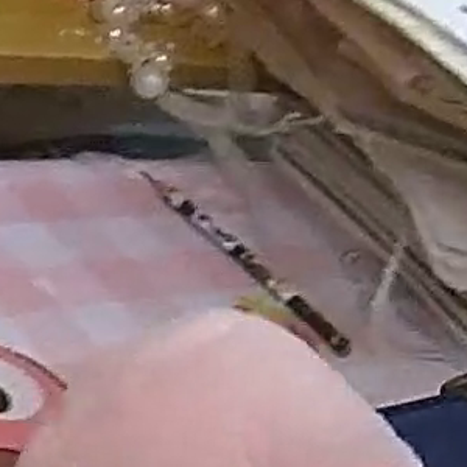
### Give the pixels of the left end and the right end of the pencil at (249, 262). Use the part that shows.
(144, 175) and (350, 353)

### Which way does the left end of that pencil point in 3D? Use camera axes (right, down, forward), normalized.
(-0.69, -0.55, 0.47)

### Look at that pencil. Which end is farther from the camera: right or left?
left

